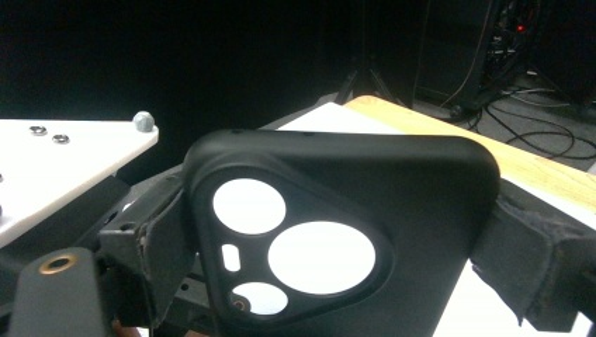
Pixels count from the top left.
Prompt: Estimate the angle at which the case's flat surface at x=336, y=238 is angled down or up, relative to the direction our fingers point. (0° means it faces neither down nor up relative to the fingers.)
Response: down by 6°

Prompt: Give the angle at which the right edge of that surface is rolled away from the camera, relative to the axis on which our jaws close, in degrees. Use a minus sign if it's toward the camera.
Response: -2

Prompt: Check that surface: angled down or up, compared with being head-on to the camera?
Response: down

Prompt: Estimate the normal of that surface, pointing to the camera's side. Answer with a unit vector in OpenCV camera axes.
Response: (-0.03, 0.41, -0.91)

